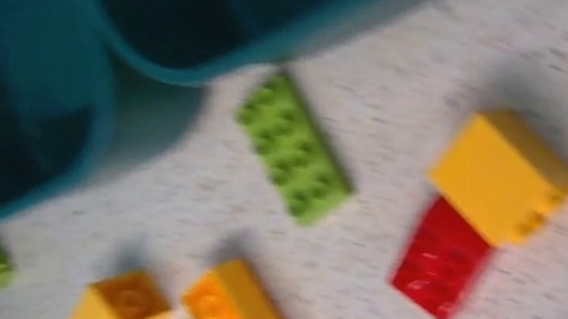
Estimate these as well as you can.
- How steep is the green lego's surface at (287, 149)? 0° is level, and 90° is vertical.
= 1 degree
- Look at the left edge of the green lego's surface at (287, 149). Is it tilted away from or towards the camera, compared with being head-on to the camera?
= away
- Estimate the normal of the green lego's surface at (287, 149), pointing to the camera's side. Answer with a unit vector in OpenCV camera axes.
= (-0.66, 0.11, -0.74)
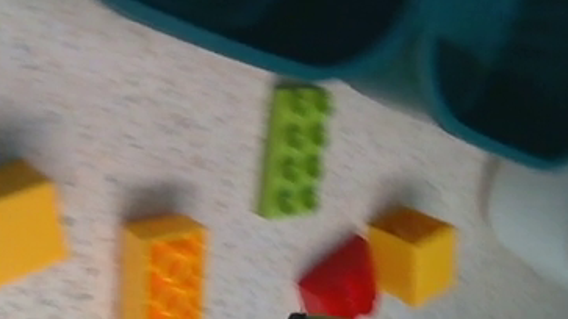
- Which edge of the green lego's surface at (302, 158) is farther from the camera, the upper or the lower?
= lower
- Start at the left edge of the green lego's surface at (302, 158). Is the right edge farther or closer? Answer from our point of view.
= farther
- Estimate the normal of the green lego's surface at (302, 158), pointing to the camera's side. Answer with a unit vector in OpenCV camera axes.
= (0.63, 0.24, -0.74)
